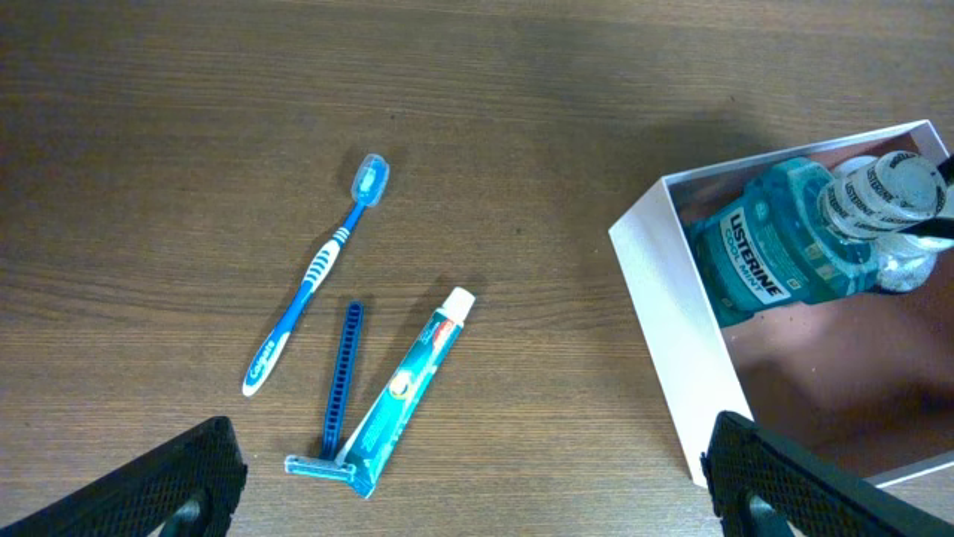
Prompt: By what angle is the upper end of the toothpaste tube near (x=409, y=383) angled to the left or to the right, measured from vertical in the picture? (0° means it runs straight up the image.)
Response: 31 degrees right

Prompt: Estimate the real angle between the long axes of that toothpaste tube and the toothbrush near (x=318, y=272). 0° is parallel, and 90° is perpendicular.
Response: 6 degrees

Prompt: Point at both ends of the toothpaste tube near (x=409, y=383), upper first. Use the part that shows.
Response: (x=464, y=290) and (x=347, y=487)

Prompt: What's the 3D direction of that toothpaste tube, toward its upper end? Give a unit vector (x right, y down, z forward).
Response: [0.50, -0.84, 0.19]

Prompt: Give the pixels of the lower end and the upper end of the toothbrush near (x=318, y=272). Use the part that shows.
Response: (x=243, y=394) and (x=387, y=160)

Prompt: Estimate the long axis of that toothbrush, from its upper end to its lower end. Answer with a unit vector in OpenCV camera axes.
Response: [-0.44, 0.86, -0.27]

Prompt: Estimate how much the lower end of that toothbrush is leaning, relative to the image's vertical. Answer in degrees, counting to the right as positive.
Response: -31

